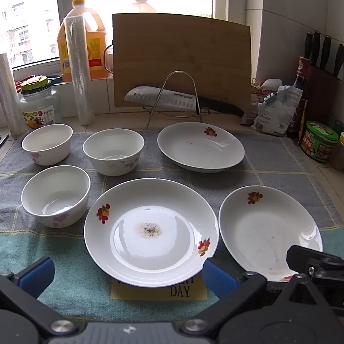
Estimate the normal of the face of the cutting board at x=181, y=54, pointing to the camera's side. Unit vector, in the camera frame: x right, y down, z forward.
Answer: [0.13, 0.34, -0.93]
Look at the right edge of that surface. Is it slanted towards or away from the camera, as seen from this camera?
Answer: away
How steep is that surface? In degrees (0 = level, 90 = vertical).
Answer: 72°
